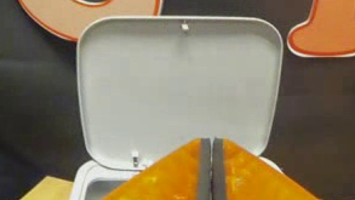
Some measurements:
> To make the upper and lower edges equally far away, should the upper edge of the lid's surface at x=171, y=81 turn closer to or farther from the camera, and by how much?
Turn it 24° farther from the camera.
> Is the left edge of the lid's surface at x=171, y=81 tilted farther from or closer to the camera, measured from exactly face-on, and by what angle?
8° closer.
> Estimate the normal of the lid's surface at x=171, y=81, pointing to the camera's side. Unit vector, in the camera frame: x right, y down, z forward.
(0.14, 0.45, -0.88)
